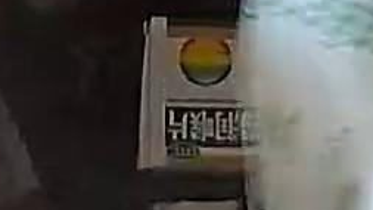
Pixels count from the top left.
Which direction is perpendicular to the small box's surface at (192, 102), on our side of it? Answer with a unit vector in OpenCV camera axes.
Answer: [0.04, -0.08, -1.00]
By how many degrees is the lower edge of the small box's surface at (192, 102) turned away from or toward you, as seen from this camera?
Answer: 5° toward
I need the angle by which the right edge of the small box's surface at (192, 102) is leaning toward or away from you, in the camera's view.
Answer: 3° away
